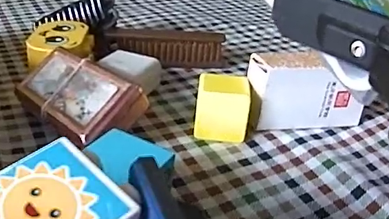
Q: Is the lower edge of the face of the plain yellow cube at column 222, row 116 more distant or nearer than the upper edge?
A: more distant
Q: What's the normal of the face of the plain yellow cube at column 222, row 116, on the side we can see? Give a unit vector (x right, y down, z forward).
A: x=-0.02, y=0.43, z=-0.90
